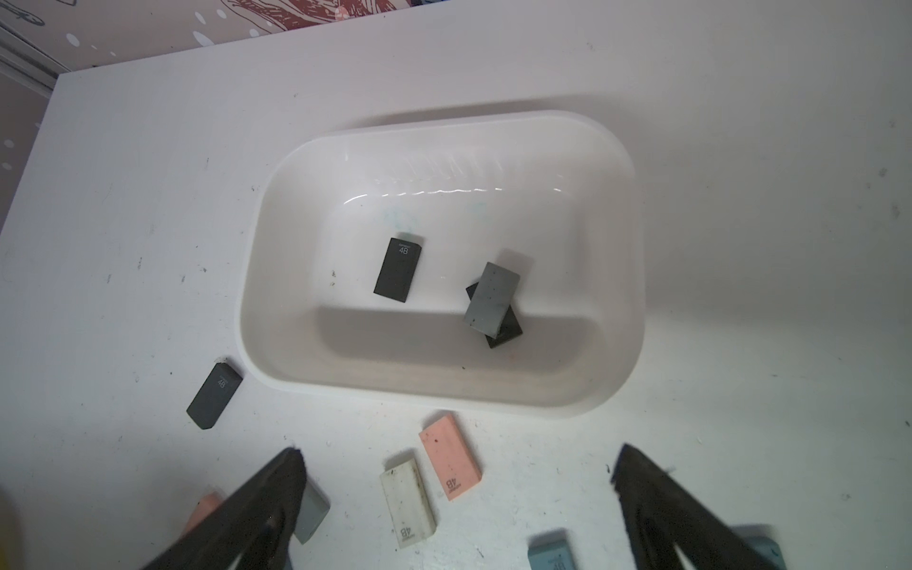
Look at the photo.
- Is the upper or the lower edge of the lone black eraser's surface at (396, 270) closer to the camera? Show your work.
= Normal (right, down, forward): (-0.18, -0.19, -0.96)
Result: lower
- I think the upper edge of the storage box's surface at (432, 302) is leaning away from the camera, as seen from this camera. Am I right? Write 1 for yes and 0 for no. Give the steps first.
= Normal (right, down, forward): (-0.22, -0.21, -0.95)
Result: 1
